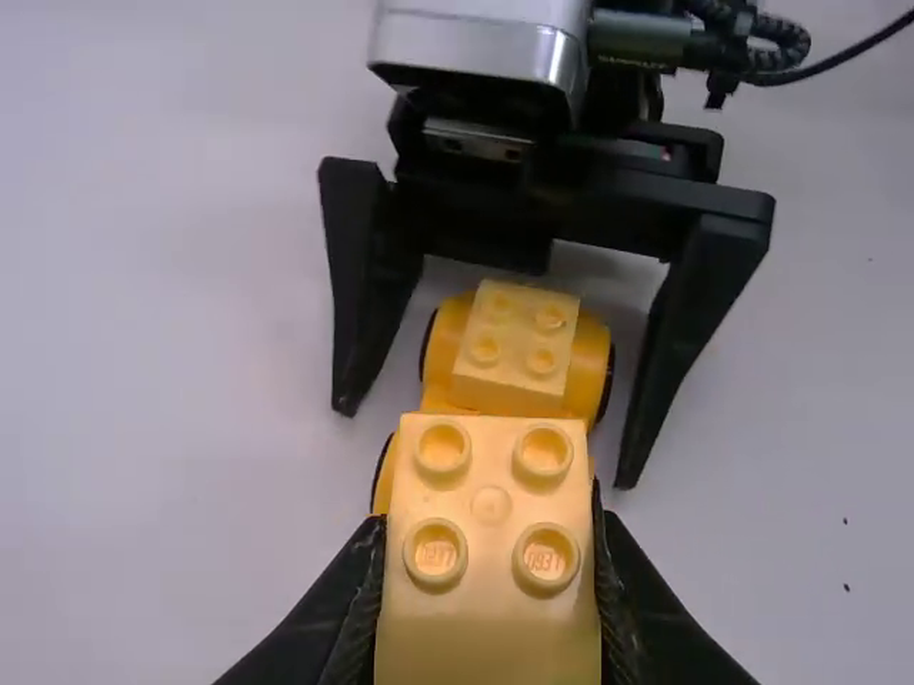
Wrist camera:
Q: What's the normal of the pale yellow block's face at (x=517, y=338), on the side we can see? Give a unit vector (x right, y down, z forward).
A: [0.04, -0.56, -0.83]
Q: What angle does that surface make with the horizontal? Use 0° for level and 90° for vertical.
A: 3 degrees.
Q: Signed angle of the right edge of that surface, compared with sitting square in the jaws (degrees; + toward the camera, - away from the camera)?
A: -4
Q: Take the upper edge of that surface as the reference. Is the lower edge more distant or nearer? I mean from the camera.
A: Nearer.
